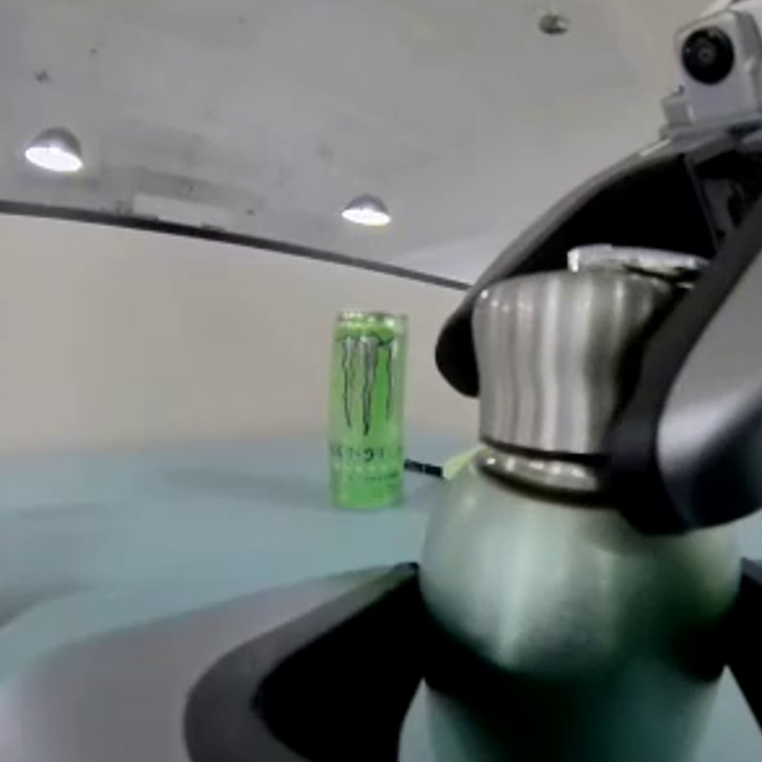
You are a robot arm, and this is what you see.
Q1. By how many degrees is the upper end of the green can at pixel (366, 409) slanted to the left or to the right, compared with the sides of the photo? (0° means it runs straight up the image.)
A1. 0°

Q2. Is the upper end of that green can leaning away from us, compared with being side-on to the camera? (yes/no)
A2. no

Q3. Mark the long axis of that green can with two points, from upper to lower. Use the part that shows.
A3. (370, 310) and (368, 508)

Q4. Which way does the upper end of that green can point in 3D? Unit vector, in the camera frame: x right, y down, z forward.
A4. (0.03, -1.00, -0.09)

